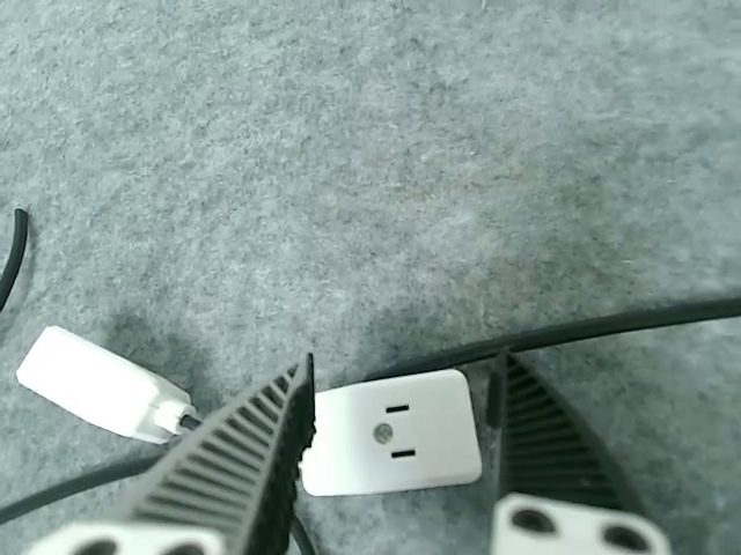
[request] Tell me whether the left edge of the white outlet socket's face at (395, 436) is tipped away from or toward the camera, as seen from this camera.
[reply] Away
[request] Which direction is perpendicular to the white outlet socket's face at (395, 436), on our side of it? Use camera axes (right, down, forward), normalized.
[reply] x=-0.23, y=-0.30, z=-0.93
